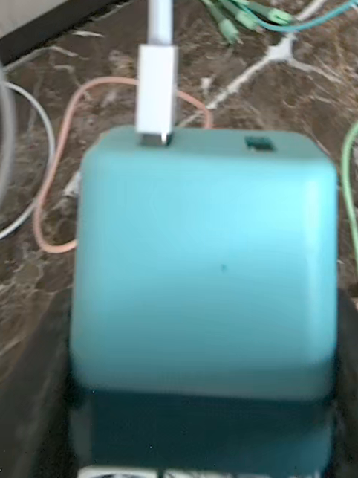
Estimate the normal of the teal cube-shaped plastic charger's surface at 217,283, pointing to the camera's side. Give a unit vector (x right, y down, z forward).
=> x=-0.05, y=0.32, z=-0.95
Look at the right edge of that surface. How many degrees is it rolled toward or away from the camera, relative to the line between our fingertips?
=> 1 deg toward the camera
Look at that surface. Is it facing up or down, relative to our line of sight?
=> Down
